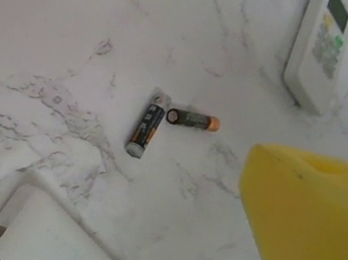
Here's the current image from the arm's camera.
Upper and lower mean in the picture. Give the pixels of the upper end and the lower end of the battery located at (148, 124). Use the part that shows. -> (165, 93) and (130, 155)
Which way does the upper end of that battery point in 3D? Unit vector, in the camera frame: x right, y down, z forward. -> (0.41, -0.78, 0.47)
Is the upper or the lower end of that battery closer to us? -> Lower.
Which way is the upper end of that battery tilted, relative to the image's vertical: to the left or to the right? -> Right.
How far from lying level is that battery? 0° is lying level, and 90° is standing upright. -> 1 deg.
